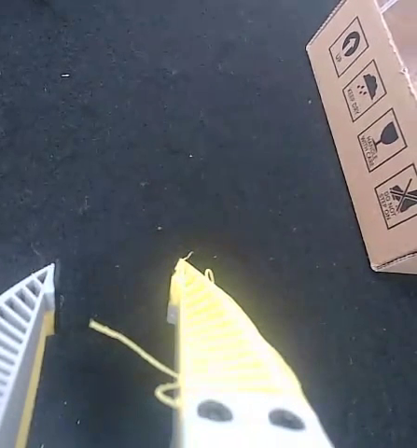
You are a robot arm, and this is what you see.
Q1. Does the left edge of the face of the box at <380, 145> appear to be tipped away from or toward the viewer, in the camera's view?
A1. away from the viewer

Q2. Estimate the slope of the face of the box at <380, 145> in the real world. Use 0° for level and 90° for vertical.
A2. 86°

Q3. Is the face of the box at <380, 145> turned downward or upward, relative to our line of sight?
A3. upward

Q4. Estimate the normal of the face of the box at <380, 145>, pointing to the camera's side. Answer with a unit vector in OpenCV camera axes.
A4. x=-0.94, y=-0.07, z=-0.34

